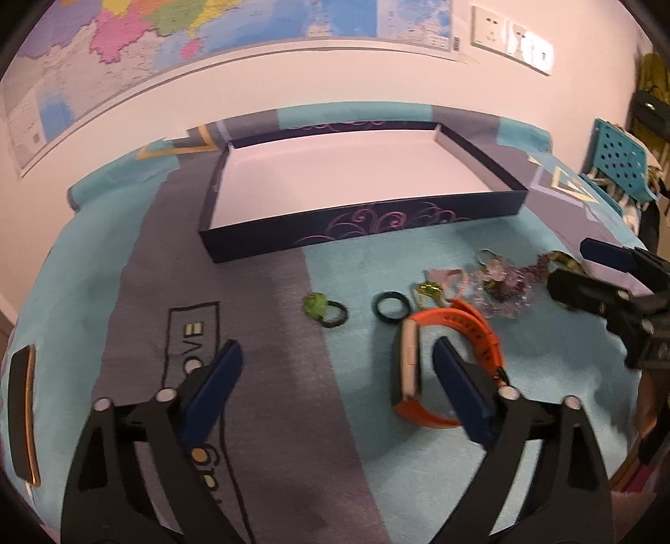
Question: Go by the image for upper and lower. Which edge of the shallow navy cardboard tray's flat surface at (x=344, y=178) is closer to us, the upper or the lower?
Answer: The lower edge

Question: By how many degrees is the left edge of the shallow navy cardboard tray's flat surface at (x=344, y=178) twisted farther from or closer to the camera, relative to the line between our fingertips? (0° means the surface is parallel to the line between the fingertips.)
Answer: 1 degree farther from the camera

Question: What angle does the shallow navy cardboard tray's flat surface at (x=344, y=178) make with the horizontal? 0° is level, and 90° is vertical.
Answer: 1 degree

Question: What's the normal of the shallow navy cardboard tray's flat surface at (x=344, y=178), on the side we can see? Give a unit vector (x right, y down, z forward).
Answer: (-0.01, -0.62, -0.78)

